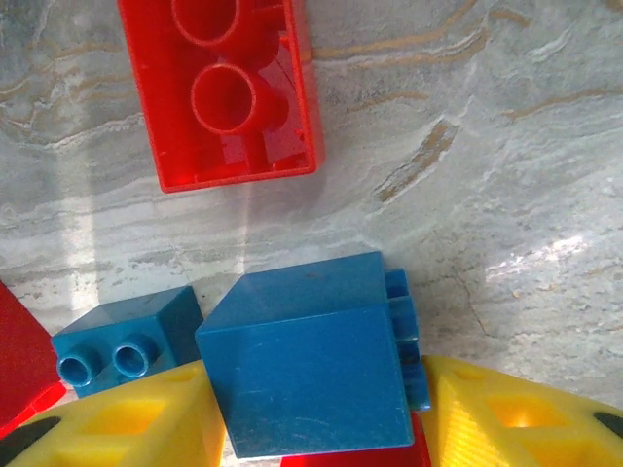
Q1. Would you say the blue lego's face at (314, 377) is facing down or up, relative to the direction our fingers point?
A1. up

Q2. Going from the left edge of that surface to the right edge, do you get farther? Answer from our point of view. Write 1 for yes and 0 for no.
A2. 0

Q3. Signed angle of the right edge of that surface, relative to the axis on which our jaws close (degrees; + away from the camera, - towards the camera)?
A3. -6

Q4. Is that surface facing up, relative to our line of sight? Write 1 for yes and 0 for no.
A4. 0

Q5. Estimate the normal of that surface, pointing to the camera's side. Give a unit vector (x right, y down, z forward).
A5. [-0.12, 0.24, -0.96]

